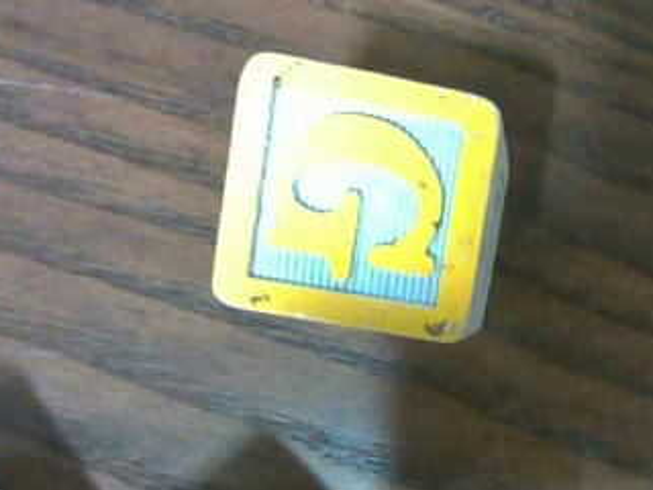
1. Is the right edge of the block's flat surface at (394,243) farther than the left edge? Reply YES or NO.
NO
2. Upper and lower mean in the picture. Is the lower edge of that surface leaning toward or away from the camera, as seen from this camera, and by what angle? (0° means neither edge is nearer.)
toward the camera by 5 degrees
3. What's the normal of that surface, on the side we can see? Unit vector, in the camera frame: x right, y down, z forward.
[-0.29, -0.08, -0.95]
